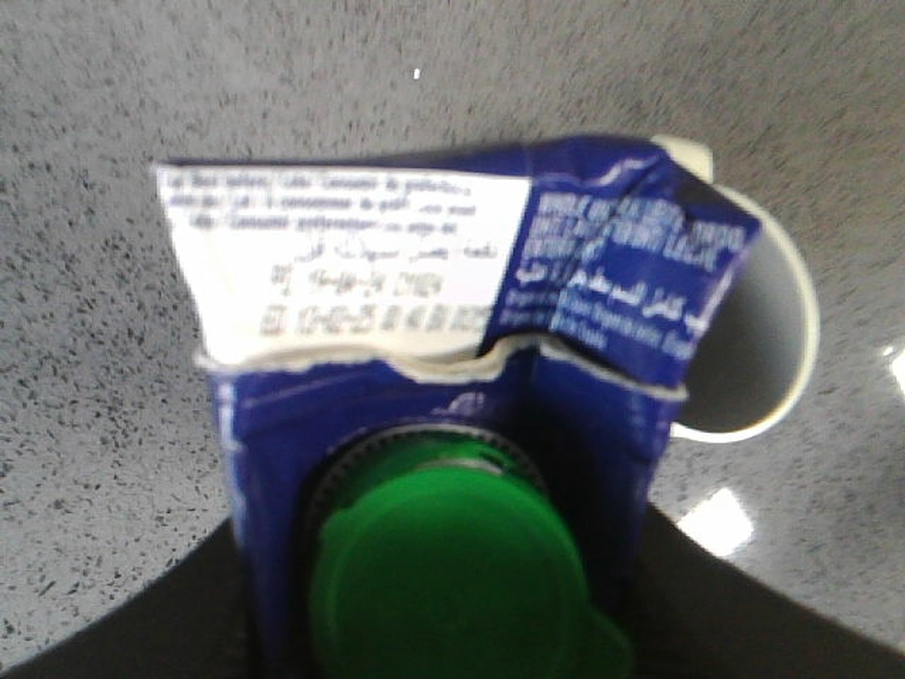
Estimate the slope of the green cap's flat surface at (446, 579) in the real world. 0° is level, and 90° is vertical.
18 deg
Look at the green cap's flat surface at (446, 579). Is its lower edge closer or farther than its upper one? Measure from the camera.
farther
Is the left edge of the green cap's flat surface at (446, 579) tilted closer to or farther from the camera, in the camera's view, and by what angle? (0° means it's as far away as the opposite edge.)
7 deg closer
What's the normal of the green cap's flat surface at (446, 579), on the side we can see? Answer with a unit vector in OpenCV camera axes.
x=0.12, y=0.15, z=-0.98
